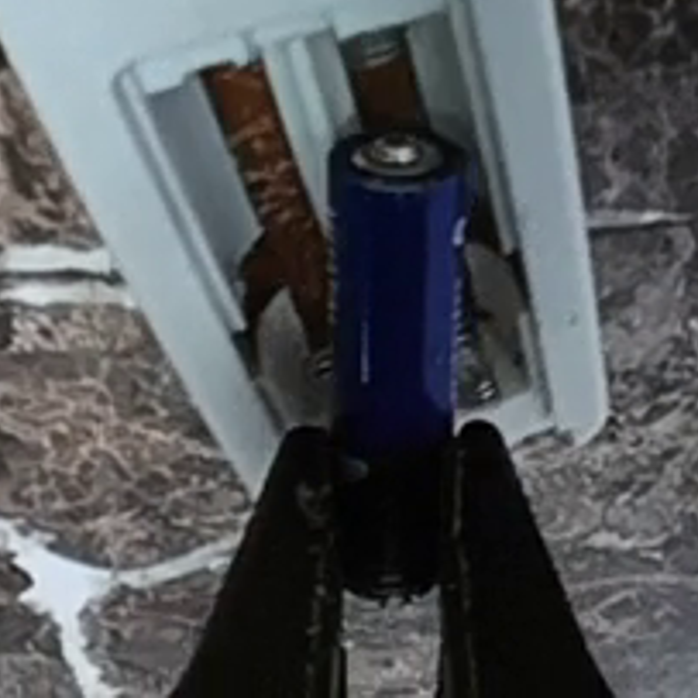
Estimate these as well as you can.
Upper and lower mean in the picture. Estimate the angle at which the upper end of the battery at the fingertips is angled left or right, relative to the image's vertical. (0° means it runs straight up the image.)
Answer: 2 deg right.
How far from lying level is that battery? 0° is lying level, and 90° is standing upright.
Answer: 22 deg.
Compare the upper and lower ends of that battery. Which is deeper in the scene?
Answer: Lower.
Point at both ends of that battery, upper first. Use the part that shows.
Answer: 403,128 and 383,596
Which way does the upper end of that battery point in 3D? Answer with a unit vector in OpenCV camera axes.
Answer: [0.02, -0.87, -0.49]
